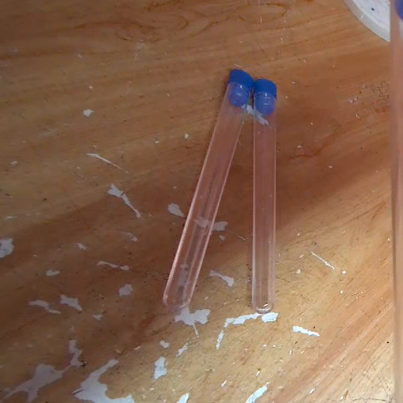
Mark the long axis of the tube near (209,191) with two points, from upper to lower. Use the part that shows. (243,71) and (174,312)
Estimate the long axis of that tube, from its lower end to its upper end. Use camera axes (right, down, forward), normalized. x=0.26, y=-0.88, z=0.40
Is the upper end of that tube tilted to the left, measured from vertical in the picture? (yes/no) no
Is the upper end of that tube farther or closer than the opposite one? farther
